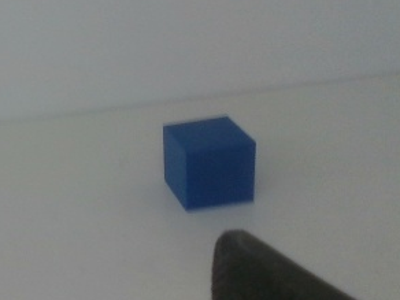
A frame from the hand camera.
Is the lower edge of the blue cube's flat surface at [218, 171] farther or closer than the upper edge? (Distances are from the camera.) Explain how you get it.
Normal (right, down, forward): (0.35, 0.47, -0.81)
Result: farther
